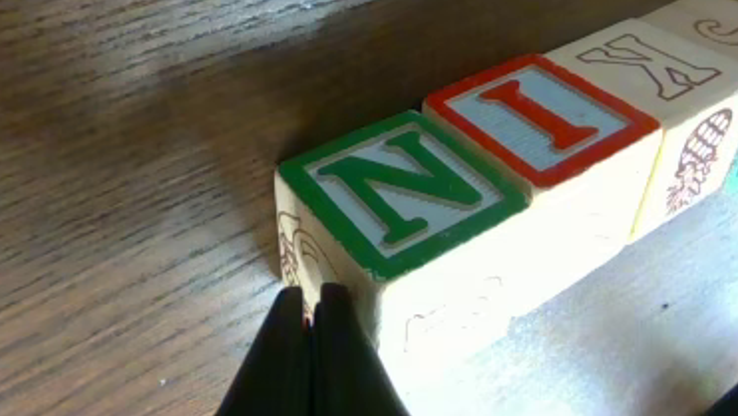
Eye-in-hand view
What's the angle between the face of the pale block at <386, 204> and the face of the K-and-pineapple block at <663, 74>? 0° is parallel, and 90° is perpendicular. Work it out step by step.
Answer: Normal (right, down, forward): x=0.00, y=-0.66, z=-0.75
Other normal: x=0.05, y=-0.67, z=-0.74
Result: 3°.
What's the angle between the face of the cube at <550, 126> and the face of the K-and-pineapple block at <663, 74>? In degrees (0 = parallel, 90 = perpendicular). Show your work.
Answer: Normal (right, down, forward): x=0.05, y=-0.67, z=-0.74
Other normal: x=0.05, y=-0.67, z=-0.74
Result: 0°.
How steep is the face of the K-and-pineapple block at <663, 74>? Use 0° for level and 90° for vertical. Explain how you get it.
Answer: Normal (right, down, forward): x=0.05, y=-0.67, z=-0.74
Up: x=0.57, y=0.58, z=-0.59
Result: 86°.
